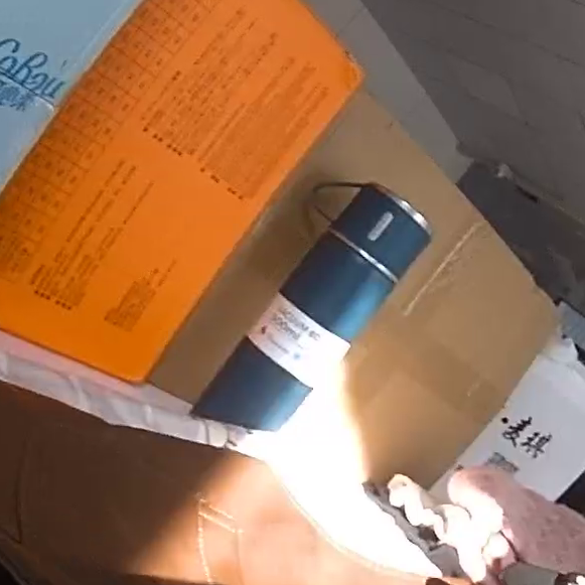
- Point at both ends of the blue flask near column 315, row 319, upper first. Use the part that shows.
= column 406, row 202 and column 227, row 437
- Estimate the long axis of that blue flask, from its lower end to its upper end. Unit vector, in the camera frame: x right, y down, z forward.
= [0.60, -0.80, -0.04]
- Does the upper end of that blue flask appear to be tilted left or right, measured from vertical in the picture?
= Right
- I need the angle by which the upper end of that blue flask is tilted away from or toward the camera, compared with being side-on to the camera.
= 3° toward
